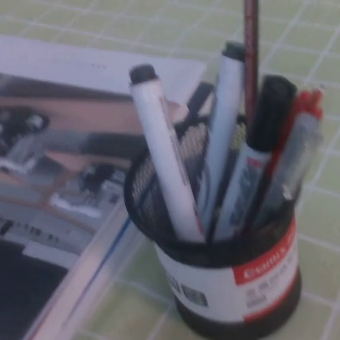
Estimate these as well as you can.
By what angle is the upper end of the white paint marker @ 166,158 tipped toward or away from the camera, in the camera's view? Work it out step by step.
Ends: upper 138,66; lower 193,245
Axis, lower to upper (right, down, forward): (-0.28, -0.92, -0.29)
Result: 16 degrees toward.

